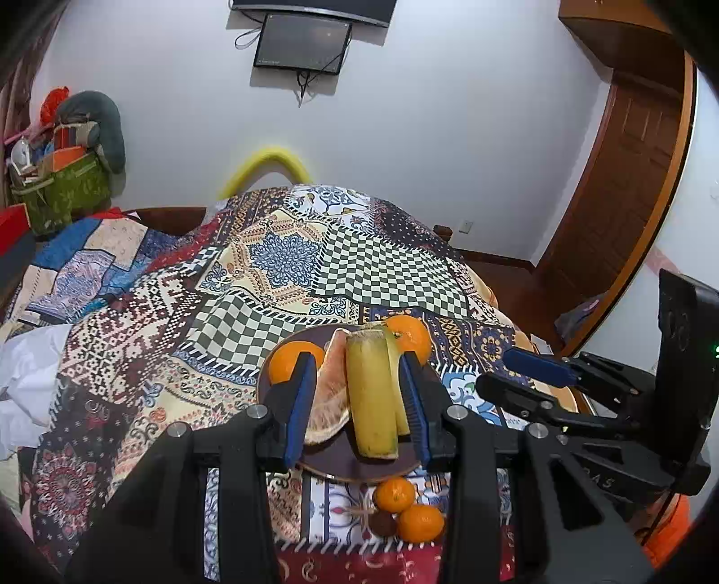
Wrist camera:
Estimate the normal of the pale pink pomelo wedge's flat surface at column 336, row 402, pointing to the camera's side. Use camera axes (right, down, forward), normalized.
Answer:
[0.67, -0.29, -0.68]
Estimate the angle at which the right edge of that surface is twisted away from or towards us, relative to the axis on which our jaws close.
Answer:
42° away
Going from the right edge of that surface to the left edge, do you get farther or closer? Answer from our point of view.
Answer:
closer
